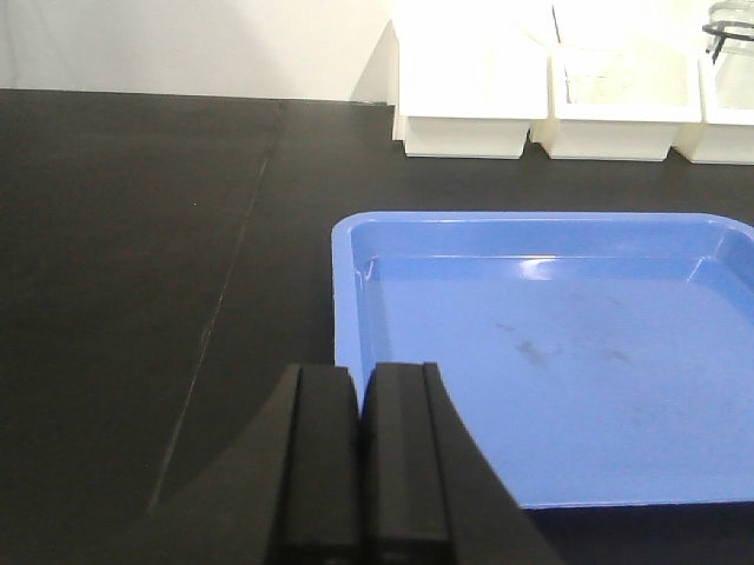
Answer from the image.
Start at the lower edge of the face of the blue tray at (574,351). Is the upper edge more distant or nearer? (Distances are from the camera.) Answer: More distant
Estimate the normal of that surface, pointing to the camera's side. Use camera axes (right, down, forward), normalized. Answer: x=0.03, y=-0.82, z=-0.58
